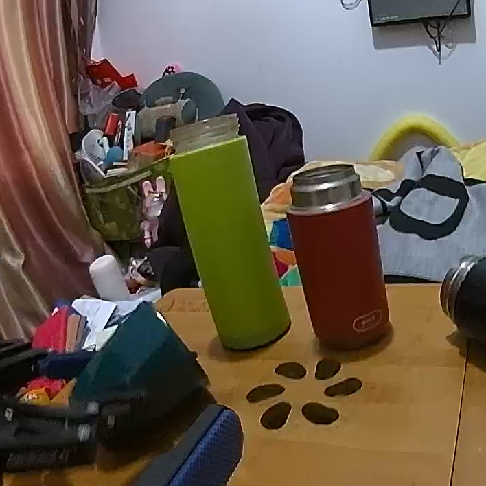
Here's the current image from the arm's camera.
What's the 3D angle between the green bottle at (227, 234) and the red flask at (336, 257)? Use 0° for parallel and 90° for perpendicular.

3 deg

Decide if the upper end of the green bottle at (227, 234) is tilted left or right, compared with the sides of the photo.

left

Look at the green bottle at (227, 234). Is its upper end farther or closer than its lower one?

closer

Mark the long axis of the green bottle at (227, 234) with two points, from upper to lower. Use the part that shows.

(202, 121) and (260, 345)

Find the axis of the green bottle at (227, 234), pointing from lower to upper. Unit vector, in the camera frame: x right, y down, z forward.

[-0.26, -0.93, -0.27]

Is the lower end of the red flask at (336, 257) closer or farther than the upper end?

farther

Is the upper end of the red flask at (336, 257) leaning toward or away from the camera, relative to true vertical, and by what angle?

away by 4 deg

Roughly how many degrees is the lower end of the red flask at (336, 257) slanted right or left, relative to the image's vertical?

right by 10 deg

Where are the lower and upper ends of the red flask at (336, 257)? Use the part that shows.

(354, 348) and (321, 166)

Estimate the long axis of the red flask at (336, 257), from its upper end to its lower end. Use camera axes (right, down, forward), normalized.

[0.24, 0.94, 0.24]

